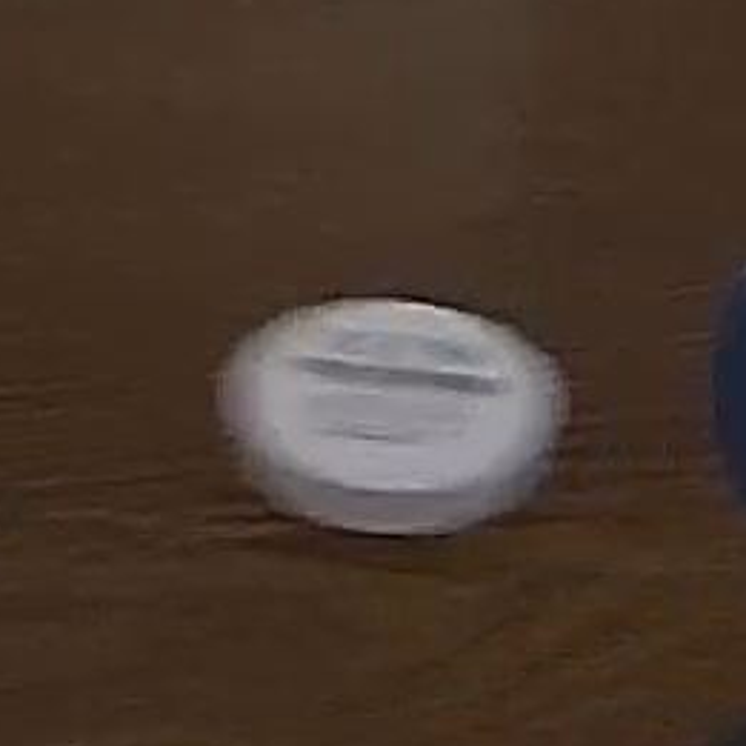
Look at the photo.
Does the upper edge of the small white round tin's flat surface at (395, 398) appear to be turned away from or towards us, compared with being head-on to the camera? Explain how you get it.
Normal (right, down, forward): x=0.04, y=-0.74, z=-0.67
Result: Away
